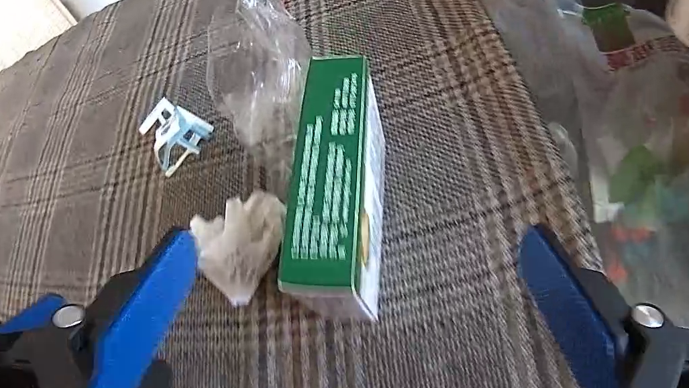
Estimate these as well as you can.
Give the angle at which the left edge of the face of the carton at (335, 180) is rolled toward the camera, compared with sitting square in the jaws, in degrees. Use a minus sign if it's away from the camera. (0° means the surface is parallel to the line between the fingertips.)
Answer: -10
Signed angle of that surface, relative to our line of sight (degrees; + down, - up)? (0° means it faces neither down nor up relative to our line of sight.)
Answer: -28
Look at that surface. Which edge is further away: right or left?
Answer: the left edge
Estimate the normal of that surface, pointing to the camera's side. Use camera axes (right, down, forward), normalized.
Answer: (-0.19, -0.43, -0.89)
